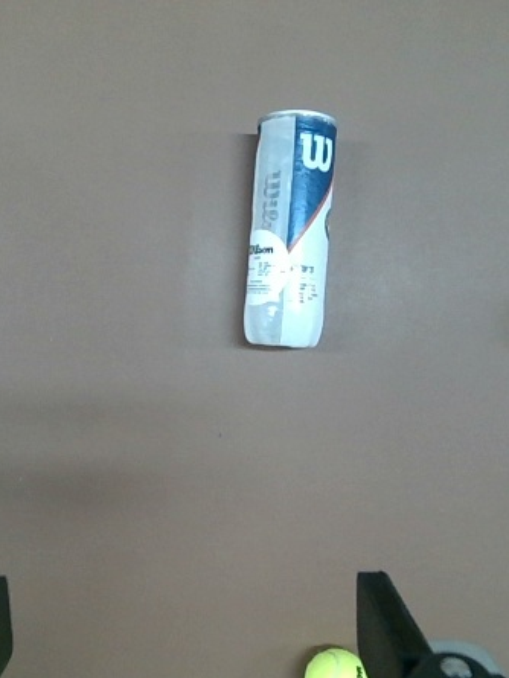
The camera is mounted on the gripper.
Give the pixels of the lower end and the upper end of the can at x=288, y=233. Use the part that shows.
x=281, y=346 and x=296, y=109

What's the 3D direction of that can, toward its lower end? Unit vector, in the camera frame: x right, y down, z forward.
x=-0.06, y=1.00, z=0.03

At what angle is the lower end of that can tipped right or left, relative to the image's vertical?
4° left

